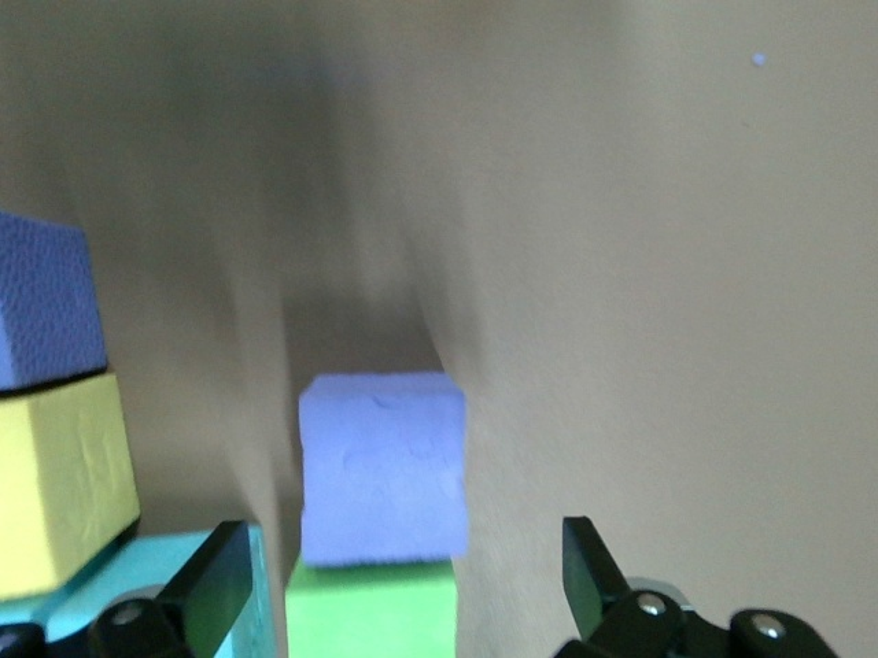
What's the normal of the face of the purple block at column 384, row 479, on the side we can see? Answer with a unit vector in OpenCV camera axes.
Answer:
(0.14, 0.04, -0.99)
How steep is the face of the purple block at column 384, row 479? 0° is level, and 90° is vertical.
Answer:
2 degrees
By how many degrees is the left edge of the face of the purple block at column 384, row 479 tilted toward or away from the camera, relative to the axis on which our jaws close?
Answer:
toward the camera by 8 degrees
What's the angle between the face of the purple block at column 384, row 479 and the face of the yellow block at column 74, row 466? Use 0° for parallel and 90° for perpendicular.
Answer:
85 degrees
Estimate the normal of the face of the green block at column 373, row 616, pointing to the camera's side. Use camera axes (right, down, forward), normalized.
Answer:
(0.11, 0.03, -0.99)
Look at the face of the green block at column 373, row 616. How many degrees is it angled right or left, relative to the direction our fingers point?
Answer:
right by 6 degrees
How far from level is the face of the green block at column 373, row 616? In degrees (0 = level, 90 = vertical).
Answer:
1 degree
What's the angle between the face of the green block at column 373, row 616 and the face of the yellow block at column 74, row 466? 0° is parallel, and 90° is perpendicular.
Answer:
86 degrees
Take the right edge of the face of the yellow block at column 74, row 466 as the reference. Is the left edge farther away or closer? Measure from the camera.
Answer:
closer
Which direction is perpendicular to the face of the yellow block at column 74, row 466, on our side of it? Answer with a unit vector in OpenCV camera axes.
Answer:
(0.99, -0.10, 0.04)
